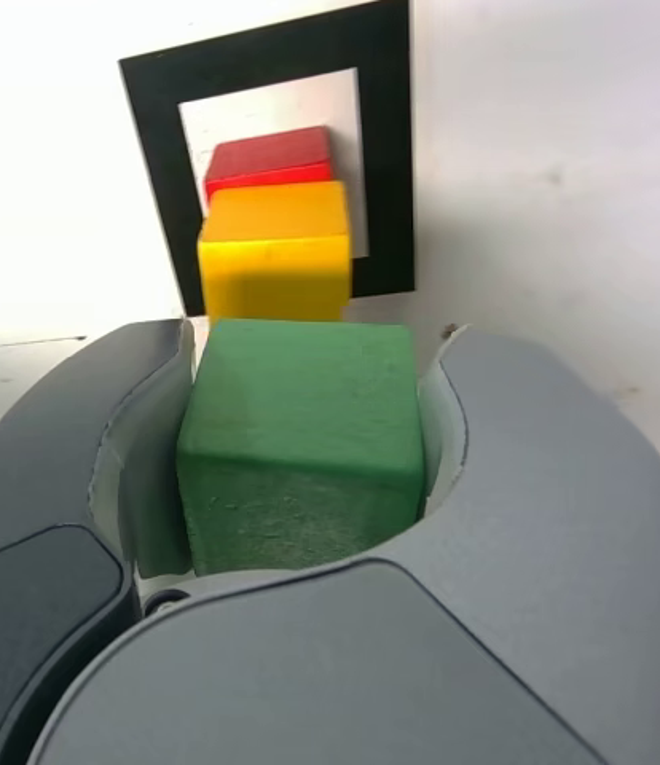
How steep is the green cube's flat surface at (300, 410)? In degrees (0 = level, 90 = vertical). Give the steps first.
Normal (right, down, forward): (0.01, -0.73, -0.69)
Up: (0.02, 0.61, -0.79)
Result: 84°
